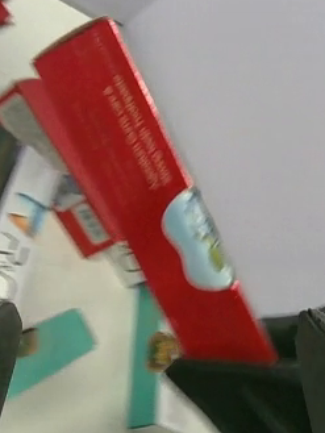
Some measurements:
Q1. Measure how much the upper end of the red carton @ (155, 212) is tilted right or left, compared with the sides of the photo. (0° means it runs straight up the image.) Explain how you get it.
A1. Ends: upper (67, 35); lower (238, 379)
Result: Left by 27°

